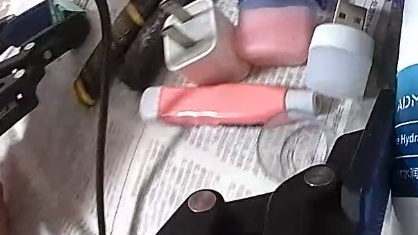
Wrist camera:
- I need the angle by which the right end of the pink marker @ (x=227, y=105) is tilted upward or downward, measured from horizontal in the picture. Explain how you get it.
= Ends: right (x=317, y=102); left (x=139, y=105)
Result: 1° upward.
